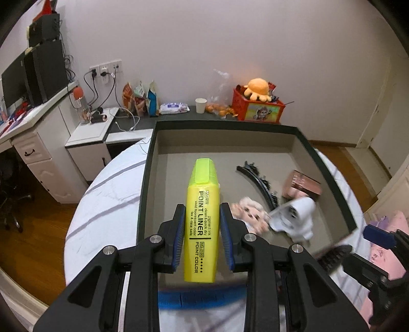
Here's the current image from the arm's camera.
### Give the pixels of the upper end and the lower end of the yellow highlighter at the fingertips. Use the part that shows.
(205,158) and (197,282)

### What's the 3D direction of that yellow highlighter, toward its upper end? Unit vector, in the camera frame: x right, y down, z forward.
[0.05, -0.82, 0.57]

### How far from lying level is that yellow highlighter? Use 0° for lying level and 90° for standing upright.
8°

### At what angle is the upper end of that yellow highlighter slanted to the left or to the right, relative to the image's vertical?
3° right

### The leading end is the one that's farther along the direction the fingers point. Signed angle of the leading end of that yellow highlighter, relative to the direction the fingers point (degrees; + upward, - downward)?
41

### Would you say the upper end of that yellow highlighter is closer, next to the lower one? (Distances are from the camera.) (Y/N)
N

